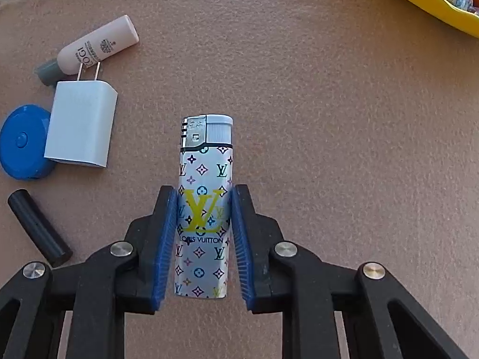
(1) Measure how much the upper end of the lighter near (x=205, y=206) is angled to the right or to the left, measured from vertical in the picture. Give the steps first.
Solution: Ends: upper (x=209, y=114); lower (x=200, y=297)
Result: to the right by 3 degrees
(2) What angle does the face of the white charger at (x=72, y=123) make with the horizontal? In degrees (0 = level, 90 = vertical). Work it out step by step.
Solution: Normal (right, down, forward): (0.04, -0.07, -1.00)
Up: (0.02, -0.10, -0.99)
Result: 2 degrees
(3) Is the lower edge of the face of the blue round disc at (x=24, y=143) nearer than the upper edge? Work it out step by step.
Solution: Normal (right, down, forward): (0.02, -0.08, -1.00)
Result: yes
